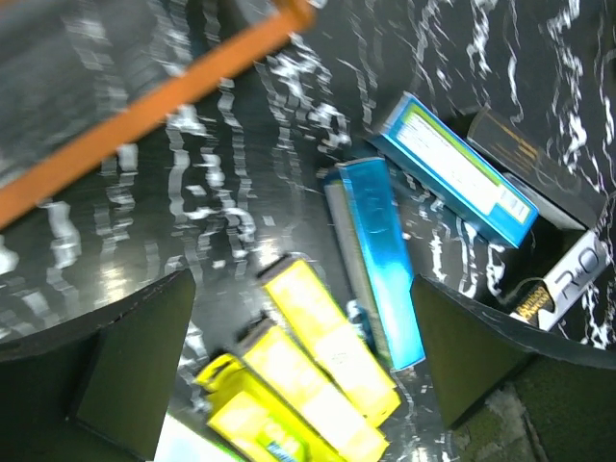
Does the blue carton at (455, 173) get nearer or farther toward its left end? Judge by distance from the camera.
Nearer.
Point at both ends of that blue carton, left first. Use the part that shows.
(388, 113) and (526, 238)
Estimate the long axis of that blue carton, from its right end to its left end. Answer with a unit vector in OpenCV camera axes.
x=-0.78, y=-0.57, z=-0.26
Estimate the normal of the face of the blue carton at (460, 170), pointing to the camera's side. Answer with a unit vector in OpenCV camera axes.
x=0.27, y=0.05, z=-0.96
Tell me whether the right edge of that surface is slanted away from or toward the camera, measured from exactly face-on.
Away.
